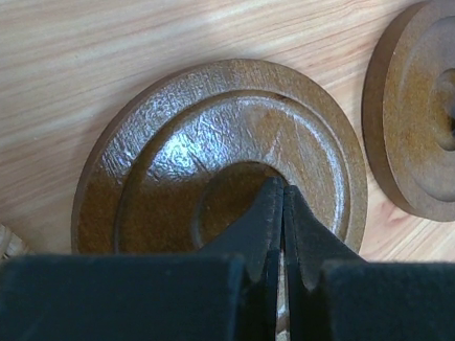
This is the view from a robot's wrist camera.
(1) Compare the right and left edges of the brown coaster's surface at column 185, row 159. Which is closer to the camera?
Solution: left
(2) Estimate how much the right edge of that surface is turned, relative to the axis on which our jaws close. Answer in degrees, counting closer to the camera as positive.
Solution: -36
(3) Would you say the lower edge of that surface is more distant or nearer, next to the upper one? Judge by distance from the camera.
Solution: more distant
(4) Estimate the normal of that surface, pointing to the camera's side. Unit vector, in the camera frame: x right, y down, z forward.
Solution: [0.46, 0.21, -0.86]
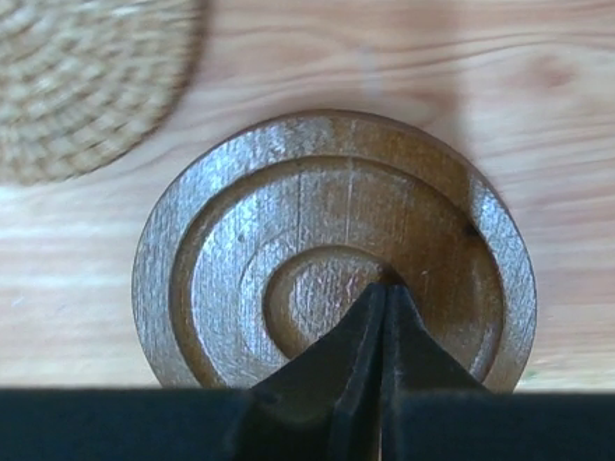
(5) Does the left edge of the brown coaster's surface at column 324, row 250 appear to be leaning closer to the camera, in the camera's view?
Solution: no
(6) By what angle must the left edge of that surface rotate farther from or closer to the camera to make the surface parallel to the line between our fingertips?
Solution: turn it 1° closer to the camera
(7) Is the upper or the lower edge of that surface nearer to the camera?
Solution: upper
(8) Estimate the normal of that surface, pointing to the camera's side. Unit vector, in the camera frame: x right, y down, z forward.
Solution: [-0.19, 0.28, -0.94]
